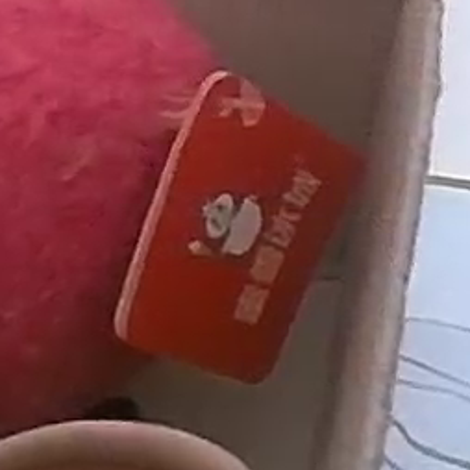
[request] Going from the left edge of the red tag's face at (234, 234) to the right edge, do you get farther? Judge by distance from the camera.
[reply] Yep.
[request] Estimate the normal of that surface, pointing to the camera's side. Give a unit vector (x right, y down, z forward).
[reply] x=0.70, y=0.28, z=-0.66
